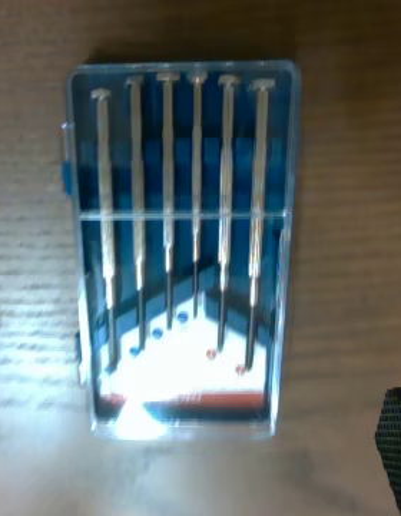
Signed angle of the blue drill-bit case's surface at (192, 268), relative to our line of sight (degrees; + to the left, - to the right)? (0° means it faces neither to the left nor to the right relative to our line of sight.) -2
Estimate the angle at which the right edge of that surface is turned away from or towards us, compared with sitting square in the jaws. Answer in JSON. {"direction": "towards", "degrees": 2}
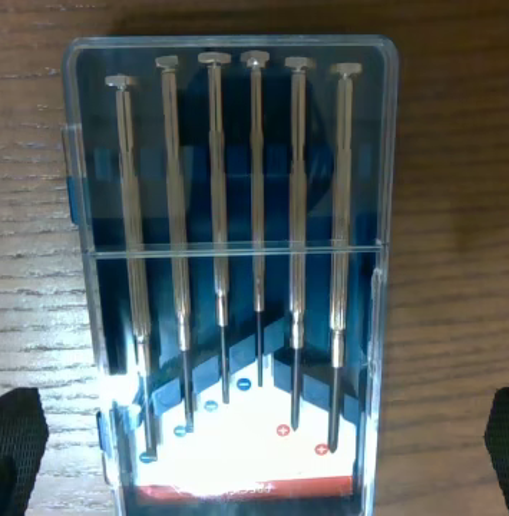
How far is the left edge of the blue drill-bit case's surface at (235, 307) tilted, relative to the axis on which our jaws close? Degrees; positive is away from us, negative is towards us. -4
